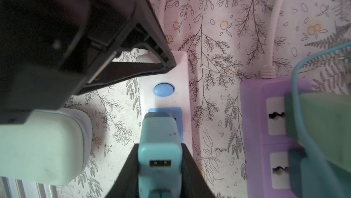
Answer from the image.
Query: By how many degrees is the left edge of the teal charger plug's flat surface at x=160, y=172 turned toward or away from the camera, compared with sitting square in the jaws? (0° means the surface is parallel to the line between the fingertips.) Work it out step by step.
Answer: Normal (right, down, forward): [0.15, 0.20, -0.97]
Line between the fingertips: [0.99, -0.01, 0.12]
Result: 2 degrees toward
